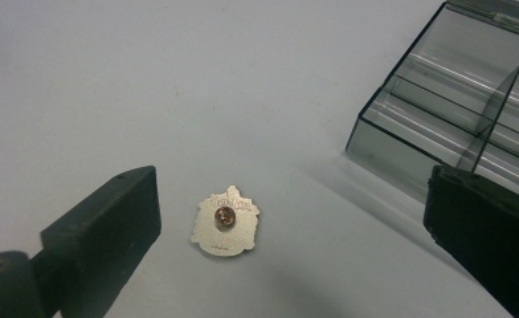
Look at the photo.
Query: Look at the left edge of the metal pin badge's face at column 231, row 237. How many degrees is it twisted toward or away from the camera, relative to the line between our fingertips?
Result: Away by 2 degrees.
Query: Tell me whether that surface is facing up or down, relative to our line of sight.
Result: Up.
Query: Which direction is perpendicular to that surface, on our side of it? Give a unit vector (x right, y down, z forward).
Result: x=-0.04, y=-0.53, z=-0.85
